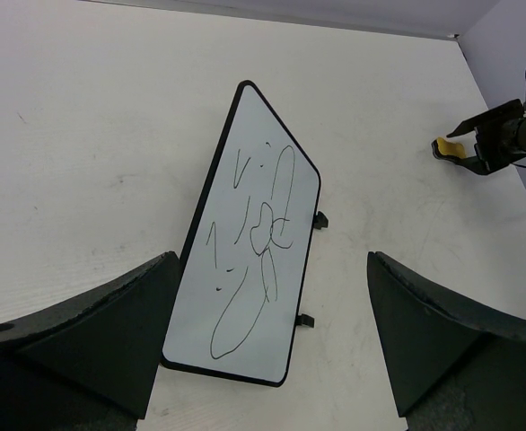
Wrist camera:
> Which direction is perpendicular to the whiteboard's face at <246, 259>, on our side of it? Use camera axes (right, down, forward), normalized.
x=0.83, y=-0.06, z=-0.55
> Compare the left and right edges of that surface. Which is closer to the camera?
Left
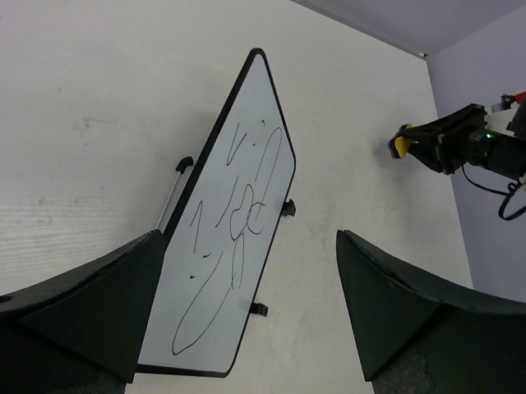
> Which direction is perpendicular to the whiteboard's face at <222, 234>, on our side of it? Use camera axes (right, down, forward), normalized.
x=0.92, y=0.13, z=-0.36
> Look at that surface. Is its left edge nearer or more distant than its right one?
Nearer
